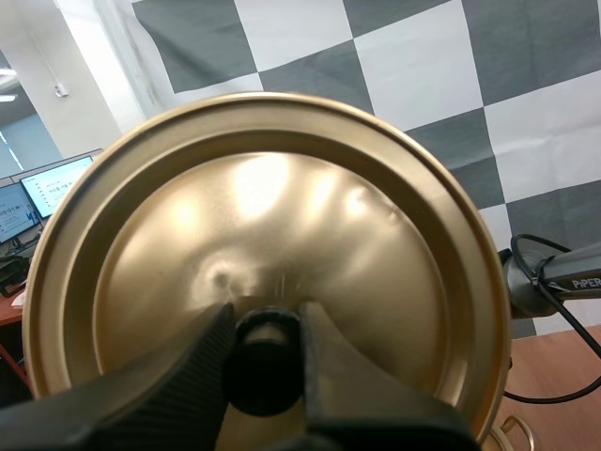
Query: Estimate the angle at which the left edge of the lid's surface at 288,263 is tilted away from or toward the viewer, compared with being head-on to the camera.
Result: 3 degrees away
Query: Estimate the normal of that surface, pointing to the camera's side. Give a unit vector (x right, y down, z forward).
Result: (-0.02, -0.03, -1.00)
